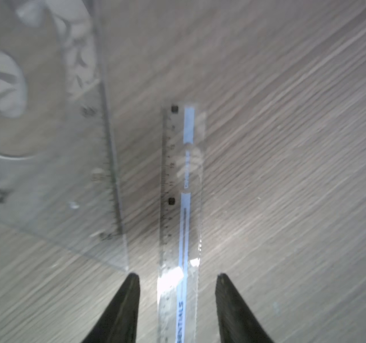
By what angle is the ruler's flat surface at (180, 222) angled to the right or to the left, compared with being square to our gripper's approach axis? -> 6° right.
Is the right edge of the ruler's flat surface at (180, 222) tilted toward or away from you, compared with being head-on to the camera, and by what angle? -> 5° away.
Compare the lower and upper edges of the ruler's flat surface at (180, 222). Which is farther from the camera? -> Lower.
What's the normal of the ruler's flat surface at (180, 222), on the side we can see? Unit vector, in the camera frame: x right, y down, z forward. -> x=0.09, y=0.12, z=-0.99
